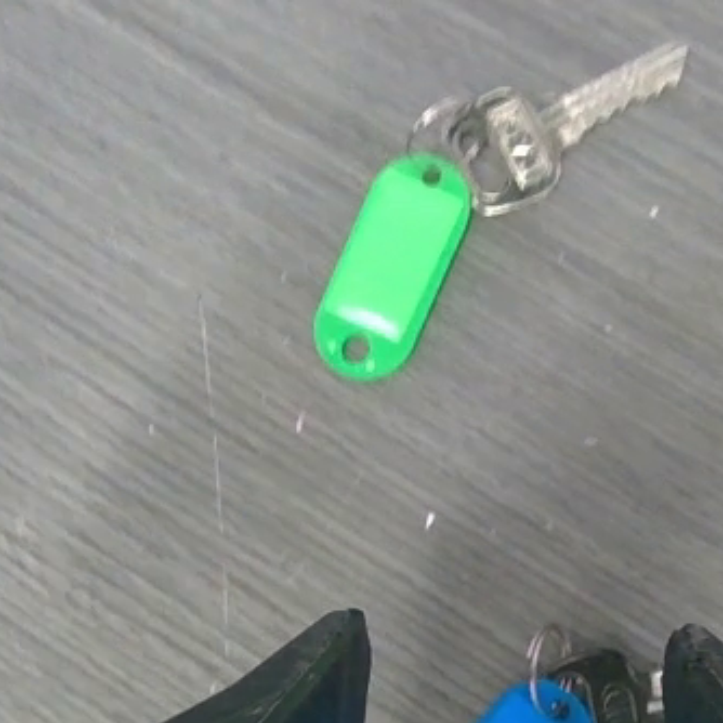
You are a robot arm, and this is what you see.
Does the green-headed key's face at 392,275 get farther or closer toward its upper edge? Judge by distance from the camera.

Farther.

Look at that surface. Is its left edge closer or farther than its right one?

Farther.

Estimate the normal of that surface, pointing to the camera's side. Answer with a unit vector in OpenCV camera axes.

x=-0.25, y=-0.18, z=-0.95

